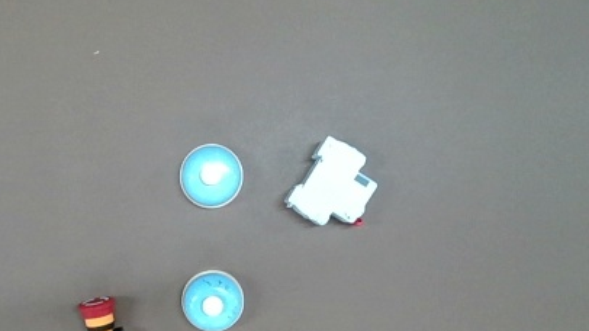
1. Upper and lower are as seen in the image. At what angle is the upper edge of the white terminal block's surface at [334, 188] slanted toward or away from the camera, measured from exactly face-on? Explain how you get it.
Normal (right, down, forward): (0.14, -0.08, -0.99)
Result: 2 degrees away from the camera
